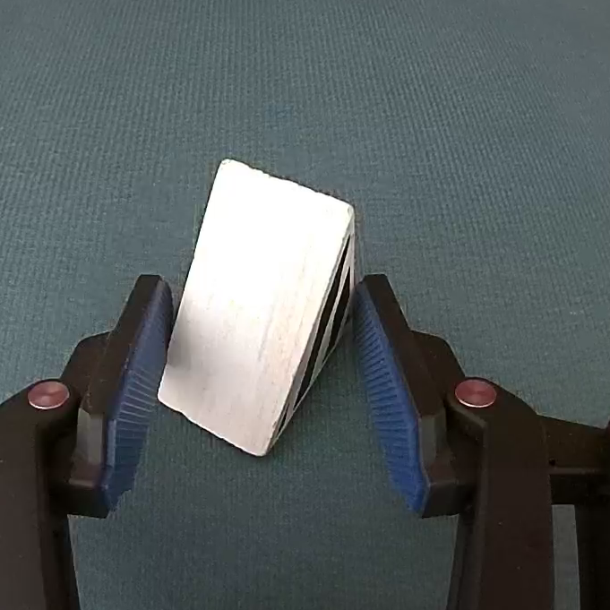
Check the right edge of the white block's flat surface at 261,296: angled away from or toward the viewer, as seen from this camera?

toward

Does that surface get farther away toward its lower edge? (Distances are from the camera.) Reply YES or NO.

YES

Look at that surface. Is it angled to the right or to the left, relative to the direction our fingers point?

left

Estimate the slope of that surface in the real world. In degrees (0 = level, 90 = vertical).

48°

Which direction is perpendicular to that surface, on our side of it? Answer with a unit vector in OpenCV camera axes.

(-0.42, 0.19, -0.88)

